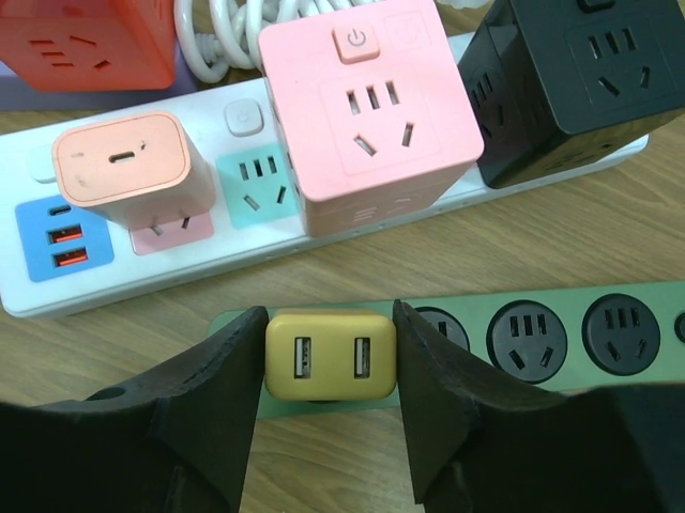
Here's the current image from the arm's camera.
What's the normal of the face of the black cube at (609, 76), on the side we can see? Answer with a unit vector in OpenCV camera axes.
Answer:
[0.04, -0.08, -1.00]
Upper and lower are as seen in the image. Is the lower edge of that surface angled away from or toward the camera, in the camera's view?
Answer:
Toward the camera.
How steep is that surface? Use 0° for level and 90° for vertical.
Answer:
4°.
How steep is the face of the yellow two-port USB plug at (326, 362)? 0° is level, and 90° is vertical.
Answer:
5°.
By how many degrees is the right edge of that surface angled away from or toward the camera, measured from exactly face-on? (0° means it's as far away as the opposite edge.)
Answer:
Away from the camera by 1°.
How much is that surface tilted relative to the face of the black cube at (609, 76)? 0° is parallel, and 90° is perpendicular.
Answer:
1°.
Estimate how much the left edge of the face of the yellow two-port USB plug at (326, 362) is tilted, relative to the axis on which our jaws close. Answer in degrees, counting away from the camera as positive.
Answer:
-4
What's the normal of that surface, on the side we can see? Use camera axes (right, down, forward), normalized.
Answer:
[0.05, -0.06, -1.00]
